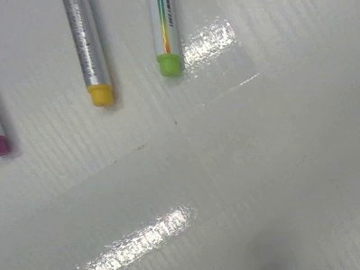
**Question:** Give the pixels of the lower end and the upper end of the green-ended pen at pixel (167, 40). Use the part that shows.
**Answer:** (172, 76) and (161, 0)

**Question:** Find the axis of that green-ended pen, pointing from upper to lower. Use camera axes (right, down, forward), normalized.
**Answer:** (0.10, 0.99, -0.14)

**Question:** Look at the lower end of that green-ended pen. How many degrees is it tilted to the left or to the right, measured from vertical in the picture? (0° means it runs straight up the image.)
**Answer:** 8° to the right

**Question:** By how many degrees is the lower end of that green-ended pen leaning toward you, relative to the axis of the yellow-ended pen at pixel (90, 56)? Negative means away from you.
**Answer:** -2

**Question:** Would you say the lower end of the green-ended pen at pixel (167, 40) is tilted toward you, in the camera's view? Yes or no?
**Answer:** Yes

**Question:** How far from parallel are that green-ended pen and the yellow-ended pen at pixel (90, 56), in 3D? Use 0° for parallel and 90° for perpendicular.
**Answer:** 6°

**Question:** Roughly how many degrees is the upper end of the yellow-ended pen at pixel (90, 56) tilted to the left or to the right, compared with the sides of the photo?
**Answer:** 14° to the left

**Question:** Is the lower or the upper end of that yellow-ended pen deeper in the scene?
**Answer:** The upper end

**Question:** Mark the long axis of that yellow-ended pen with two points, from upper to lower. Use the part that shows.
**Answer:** (76, 0) and (103, 106)

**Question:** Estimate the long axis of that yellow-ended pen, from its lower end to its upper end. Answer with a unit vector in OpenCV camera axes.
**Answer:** (-0.19, -0.97, 0.18)

